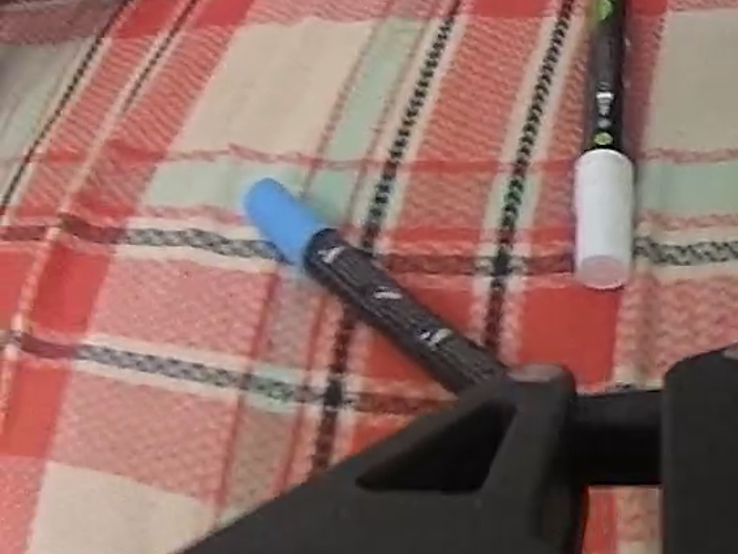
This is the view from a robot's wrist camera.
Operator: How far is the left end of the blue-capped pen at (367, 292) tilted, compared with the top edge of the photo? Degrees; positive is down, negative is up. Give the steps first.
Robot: Ends: left (248, 187); right (494, 389)
Result: -40
